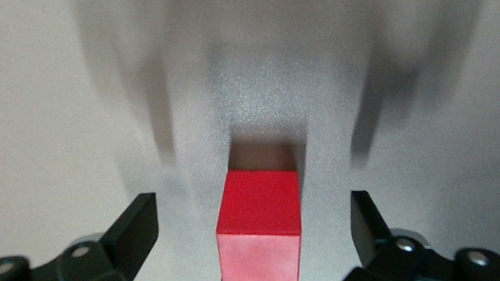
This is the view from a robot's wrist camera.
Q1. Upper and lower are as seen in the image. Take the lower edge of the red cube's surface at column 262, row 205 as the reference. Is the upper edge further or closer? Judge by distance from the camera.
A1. further

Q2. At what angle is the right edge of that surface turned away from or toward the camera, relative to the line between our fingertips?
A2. 0 degrees

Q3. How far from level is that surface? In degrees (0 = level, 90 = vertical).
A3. 89 degrees

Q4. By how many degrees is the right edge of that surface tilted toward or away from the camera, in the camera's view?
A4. 2 degrees toward the camera

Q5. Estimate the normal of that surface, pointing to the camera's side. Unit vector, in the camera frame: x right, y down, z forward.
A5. x=-0.04, y=-0.77, z=-0.63

